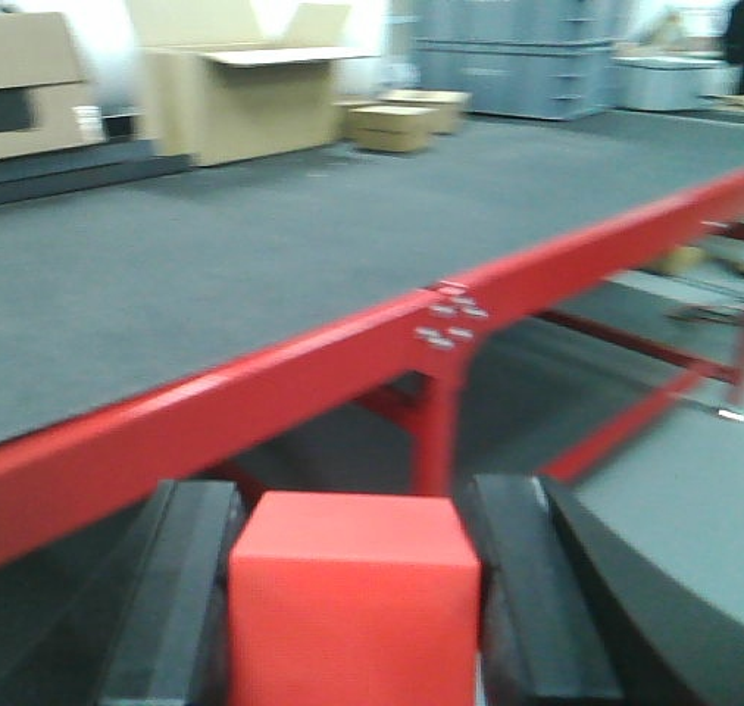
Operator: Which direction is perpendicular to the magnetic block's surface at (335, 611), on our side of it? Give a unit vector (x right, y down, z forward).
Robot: (-0.02, 0.15, -0.99)
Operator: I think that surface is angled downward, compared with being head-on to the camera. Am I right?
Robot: yes
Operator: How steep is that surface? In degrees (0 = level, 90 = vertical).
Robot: 72 deg
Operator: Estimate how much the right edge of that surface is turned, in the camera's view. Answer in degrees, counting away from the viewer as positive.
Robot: -4
